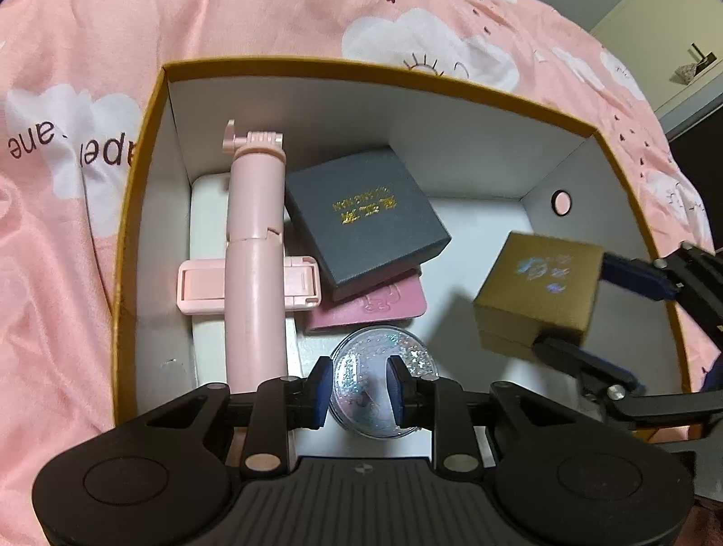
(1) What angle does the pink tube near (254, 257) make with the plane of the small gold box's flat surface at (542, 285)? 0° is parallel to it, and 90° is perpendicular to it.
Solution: 31°
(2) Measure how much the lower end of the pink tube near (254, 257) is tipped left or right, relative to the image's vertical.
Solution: left by 3°
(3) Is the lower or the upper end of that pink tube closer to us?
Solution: lower
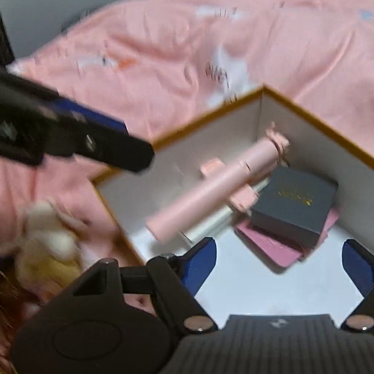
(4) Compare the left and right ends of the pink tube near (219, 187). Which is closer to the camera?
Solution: left
